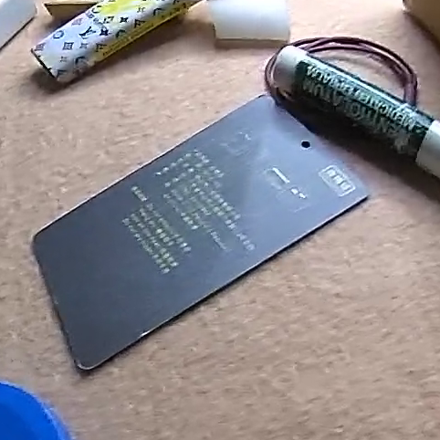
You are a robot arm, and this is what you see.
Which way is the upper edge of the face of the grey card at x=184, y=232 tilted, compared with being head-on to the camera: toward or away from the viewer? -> Away from the viewer.
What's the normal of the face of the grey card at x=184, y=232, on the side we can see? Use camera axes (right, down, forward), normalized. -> (-0.08, -0.58, -0.81)
